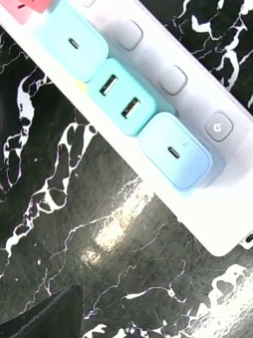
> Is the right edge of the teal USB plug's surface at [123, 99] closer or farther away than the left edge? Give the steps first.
Normal (right, down, forward): (-0.43, -0.02, -0.90)
Result: closer
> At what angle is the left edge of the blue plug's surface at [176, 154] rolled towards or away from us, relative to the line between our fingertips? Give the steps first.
Normal (right, down, forward): (-0.39, 0.01, -0.92)
Line between the fingertips: (0.99, -0.02, -0.13)
Result: 16° away from us
